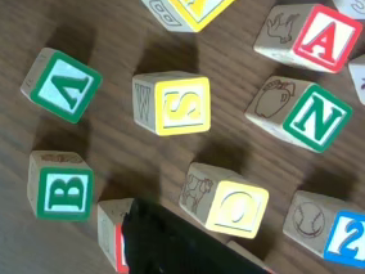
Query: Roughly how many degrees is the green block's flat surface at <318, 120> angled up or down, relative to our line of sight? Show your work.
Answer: Normal (right, down, forward): x=0.46, y=0.25, z=-0.85
Result: Down by 16°.
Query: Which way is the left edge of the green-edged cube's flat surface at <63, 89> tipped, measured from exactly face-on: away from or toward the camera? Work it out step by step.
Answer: Normal (right, down, forward): x=0.46, y=0.25, z=-0.85
Result: Toward the camera.
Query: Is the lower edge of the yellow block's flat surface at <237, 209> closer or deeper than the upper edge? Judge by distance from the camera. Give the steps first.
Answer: Normal (right, down, forward): x=0.46, y=0.26, z=-0.85
Result: Deeper.
